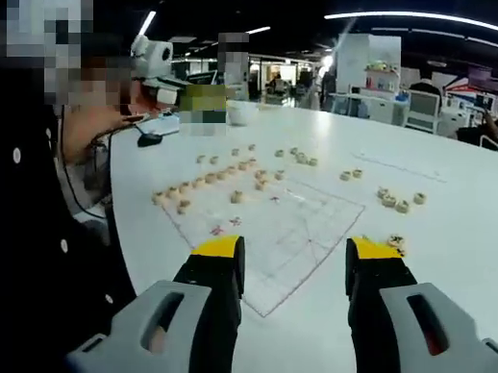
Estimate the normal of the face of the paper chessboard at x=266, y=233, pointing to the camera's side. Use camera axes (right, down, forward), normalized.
(-0.06, -0.86, -0.50)
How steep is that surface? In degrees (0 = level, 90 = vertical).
1 degree
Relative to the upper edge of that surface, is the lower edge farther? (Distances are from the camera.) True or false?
false
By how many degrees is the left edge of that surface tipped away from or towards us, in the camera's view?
away by 3 degrees
